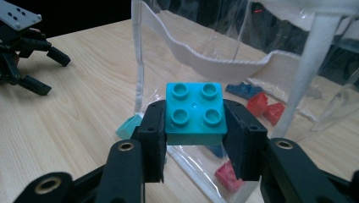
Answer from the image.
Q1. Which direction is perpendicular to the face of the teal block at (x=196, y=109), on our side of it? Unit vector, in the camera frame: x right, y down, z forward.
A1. x=-0.01, y=-0.55, z=-0.84

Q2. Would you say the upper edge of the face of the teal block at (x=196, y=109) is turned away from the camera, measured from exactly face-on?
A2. Yes.

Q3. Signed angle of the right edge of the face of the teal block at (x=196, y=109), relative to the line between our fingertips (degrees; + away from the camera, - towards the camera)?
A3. -1

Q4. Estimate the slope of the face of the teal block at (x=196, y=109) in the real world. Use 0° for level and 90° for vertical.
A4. 14°.

